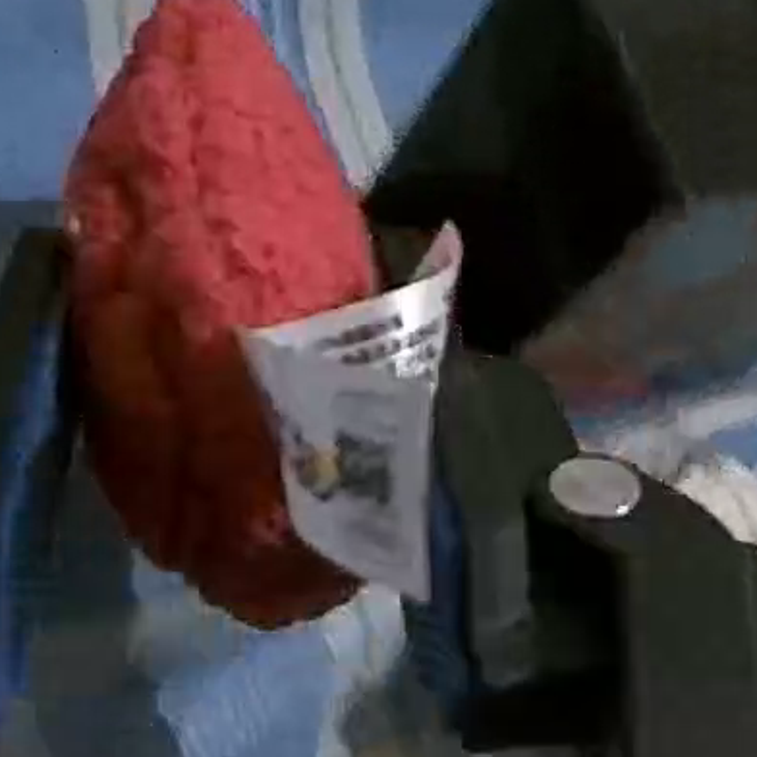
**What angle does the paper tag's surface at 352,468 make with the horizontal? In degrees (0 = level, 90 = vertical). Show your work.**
Normal (right, down, forward): x=-0.58, y=0.34, z=-0.74
Up: x=0.35, y=-0.43, z=-0.83
Result: 75 degrees.

